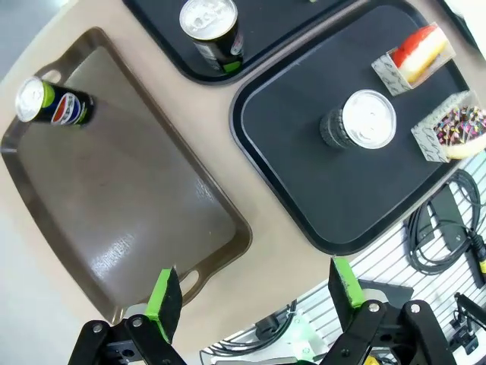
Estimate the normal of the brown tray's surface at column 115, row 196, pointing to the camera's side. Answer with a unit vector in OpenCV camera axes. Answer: (-0.06, 0.13, -0.99)
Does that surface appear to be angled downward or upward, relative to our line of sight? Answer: Down
